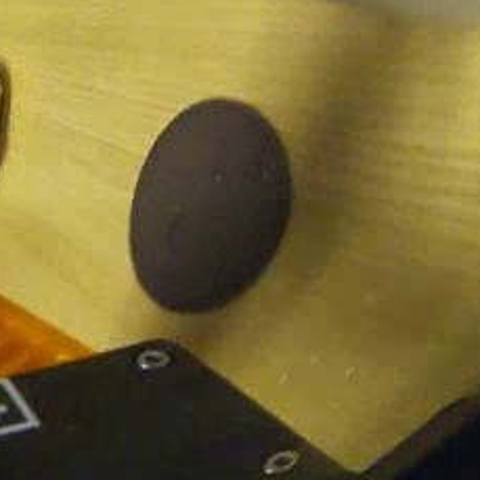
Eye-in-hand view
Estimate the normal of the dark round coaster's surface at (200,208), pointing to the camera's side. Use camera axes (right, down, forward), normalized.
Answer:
x=-0.72, y=0.03, z=-0.69
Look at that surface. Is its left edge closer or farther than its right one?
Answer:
Farther.
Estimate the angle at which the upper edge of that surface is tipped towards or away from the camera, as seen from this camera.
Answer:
0 degrees.
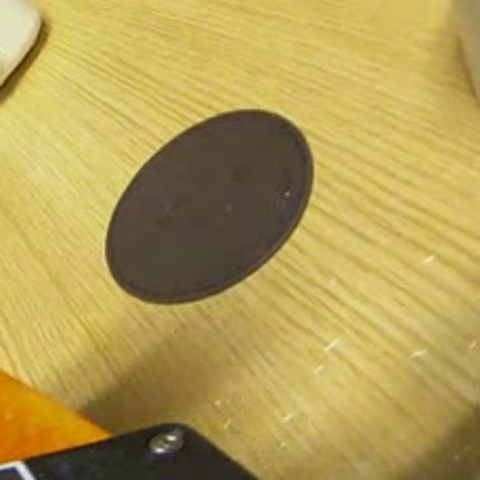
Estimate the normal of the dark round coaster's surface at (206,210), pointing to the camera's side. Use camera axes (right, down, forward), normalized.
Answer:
x=-0.43, y=-0.46, z=-0.77
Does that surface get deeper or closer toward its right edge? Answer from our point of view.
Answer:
Closer.
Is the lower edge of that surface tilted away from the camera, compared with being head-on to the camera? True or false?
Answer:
False.
